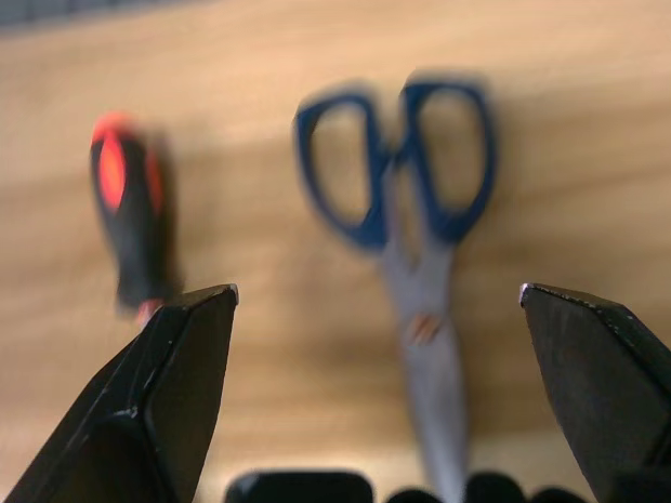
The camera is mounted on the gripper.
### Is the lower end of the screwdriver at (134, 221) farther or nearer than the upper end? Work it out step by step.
Ends: lower (154, 322); upper (114, 113)
Axis, upper to lower (right, down, forward): [0.27, 0.94, -0.22]
Result: Nearer.

